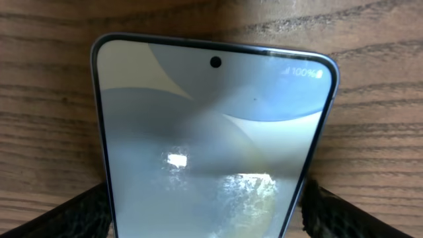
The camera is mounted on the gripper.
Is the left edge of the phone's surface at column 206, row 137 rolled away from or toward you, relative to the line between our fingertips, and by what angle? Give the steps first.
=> Normal (right, down, forward): (-0.03, 0.37, -0.93)
Line between the fingertips: (1.00, 0.01, 0.00)
Result: away by 1 degree
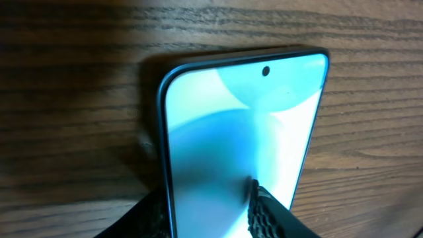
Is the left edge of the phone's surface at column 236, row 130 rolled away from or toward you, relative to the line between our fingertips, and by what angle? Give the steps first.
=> Normal (right, down, forward): (0.40, 0.40, -0.83)
Line between the fingertips: (1.00, 0.01, 0.00)
Result: toward by 24 degrees
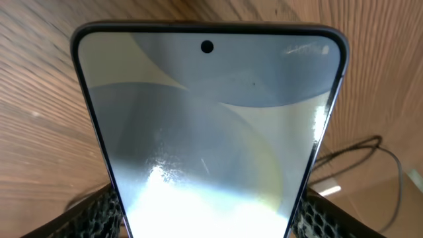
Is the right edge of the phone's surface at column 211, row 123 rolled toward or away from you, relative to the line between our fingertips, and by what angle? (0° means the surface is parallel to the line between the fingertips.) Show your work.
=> Normal (right, down, forward): (-0.04, 0.47, -0.88)
Line between the fingertips: (1.00, 0.01, 0.00)
Result: toward by 2 degrees
